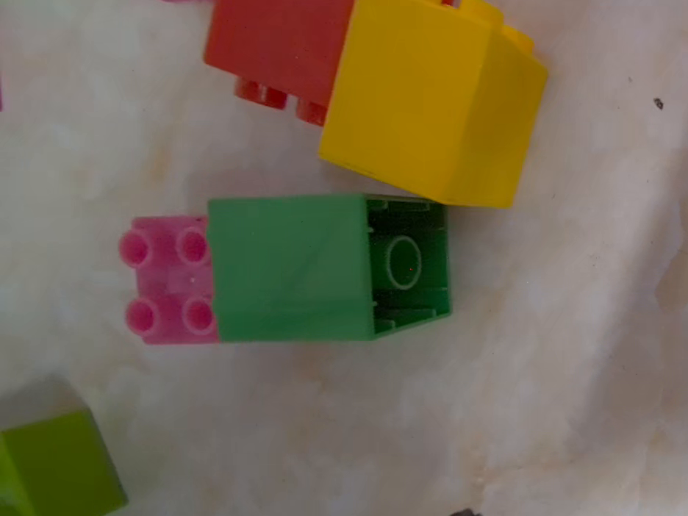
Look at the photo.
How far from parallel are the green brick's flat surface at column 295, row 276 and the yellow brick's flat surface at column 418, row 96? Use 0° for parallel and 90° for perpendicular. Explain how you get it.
Normal (right, down, forward): [-0.65, 0.07, -0.76]
Other normal: [-0.63, 0.08, -0.77]
Result: 1 degree
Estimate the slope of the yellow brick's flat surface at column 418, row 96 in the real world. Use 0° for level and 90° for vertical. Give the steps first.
Normal (right, down, forward): [-0.63, 0.08, -0.77]
Up: [-0.64, 0.06, -0.76]
Result: 1 degree
